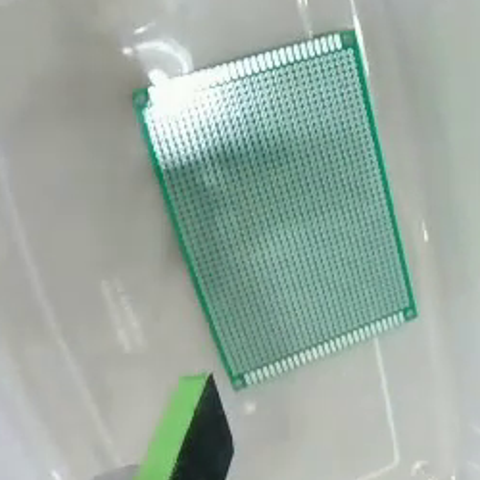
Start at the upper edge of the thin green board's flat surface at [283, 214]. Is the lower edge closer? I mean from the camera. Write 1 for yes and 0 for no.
0
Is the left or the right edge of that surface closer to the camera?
Left
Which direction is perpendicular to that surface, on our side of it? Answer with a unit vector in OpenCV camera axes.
x=0.19, y=0.32, z=-0.93
